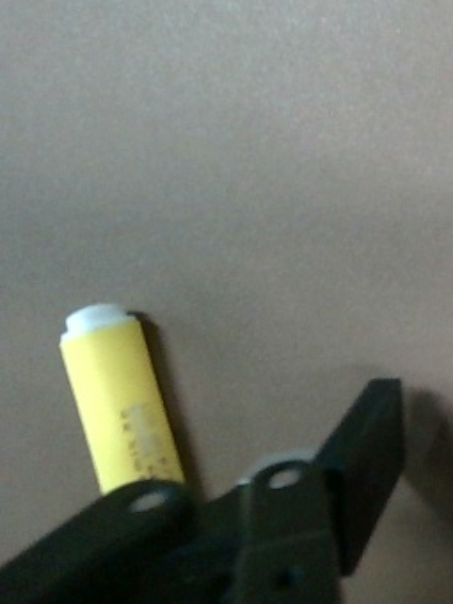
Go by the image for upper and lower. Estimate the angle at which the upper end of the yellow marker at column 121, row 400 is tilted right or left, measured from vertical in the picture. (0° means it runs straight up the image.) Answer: 17 deg left
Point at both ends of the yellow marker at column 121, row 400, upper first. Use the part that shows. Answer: column 91, row 306 and column 151, row 497
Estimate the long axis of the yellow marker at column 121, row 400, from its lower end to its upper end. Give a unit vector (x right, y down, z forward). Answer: x=-0.32, y=-0.94, z=0.11
